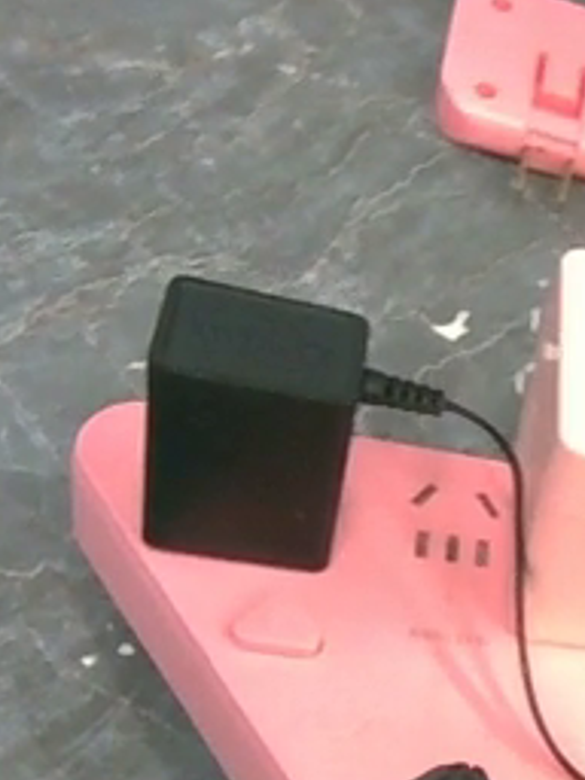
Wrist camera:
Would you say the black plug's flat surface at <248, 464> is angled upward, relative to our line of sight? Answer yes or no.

No.

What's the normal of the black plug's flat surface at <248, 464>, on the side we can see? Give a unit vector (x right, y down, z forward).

(-0.14, 0.67, -0.73)

